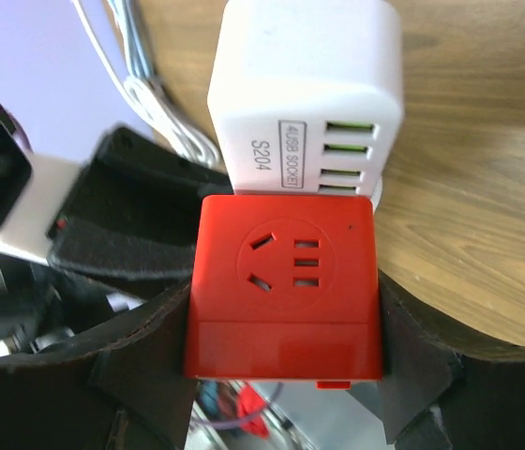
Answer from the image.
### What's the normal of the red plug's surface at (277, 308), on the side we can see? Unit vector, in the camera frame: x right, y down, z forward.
[-0.10, -0.35, -0.93]

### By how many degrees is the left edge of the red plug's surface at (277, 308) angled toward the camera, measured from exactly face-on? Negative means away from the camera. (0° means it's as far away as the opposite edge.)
-4

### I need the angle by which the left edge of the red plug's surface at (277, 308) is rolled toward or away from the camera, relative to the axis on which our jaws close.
Toward the camera by 1 degree.

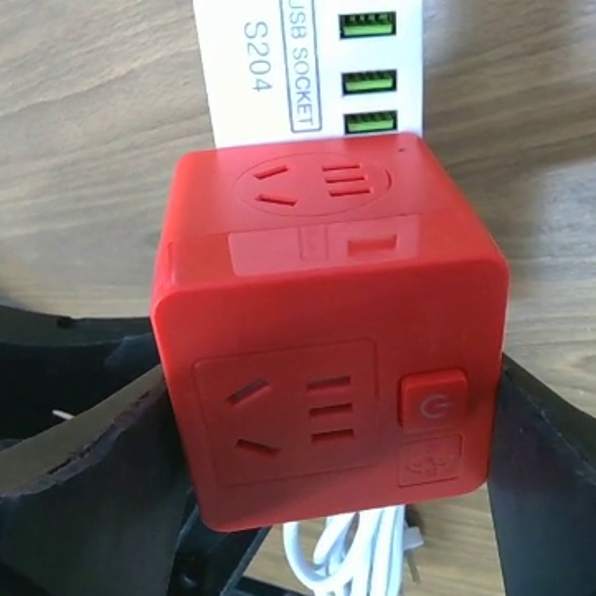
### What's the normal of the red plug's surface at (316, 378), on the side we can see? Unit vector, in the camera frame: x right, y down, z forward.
[0.02, 0.52, -0.85]

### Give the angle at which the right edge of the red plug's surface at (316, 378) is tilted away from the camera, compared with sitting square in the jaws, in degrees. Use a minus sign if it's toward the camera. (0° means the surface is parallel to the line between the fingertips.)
6

